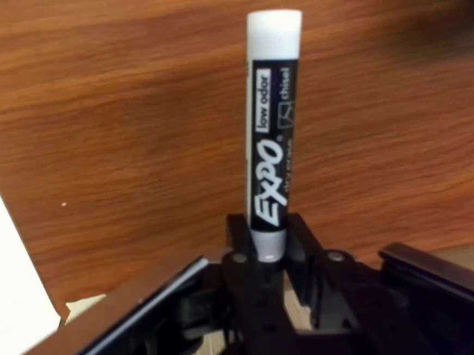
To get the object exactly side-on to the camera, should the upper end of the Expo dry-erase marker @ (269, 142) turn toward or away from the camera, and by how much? Turn it 19° away from the camera
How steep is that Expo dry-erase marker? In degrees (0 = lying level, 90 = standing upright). 4°
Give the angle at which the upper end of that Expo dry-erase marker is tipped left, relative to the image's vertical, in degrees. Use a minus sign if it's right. -2
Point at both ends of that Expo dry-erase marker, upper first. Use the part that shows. (273, 10) and (265, 263)
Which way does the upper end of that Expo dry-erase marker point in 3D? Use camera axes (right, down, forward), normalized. x=0.00, y=-0.93, z=-0.37
